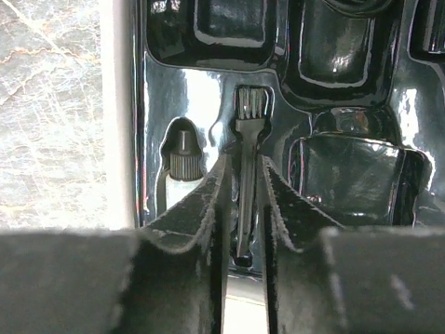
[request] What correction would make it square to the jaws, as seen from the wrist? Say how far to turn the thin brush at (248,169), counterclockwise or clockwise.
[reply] Turn it 4 degrees counterclockwise
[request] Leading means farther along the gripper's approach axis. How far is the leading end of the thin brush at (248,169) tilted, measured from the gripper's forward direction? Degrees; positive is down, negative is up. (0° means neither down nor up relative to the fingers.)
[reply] -53
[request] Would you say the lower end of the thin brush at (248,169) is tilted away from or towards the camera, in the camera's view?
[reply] Away
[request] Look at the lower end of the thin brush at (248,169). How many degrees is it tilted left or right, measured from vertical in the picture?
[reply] 3 degrees left
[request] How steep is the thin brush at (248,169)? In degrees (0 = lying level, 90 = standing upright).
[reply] 0 degrees
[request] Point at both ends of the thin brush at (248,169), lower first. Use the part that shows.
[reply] (243,257) and (253,87)
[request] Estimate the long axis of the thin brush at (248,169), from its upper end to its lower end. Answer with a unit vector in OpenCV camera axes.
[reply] (-0.04, 0.93, 0.37)
